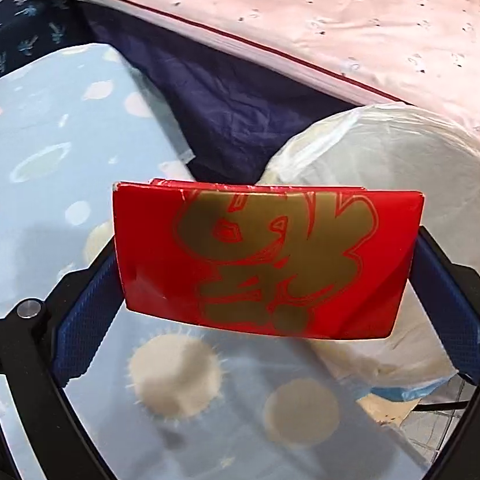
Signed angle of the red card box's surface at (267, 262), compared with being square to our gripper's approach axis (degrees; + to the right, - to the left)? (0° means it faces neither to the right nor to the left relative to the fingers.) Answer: -2
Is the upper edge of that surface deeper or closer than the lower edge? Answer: closer
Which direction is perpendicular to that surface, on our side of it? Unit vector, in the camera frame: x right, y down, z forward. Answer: x=-0.09, y=0.39, z=-0.92
